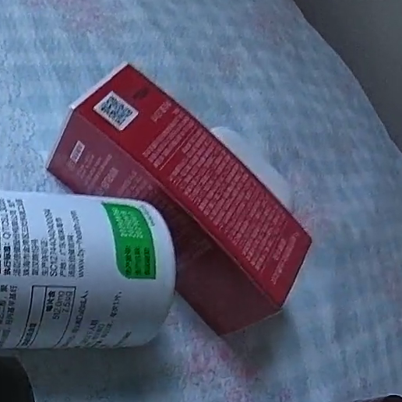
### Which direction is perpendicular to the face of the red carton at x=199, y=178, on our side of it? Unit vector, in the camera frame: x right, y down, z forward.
[0.53, -0.43, -0.73]

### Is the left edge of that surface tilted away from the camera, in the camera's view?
No.

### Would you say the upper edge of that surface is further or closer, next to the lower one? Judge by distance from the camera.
Further.

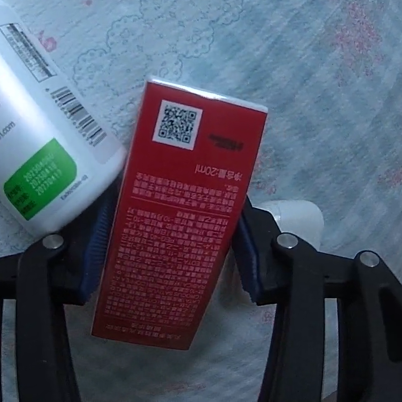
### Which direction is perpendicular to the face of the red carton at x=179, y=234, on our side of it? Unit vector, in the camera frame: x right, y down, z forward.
[0.12, 0.31, -0.94]

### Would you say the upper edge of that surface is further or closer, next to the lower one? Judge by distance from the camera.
Closer.

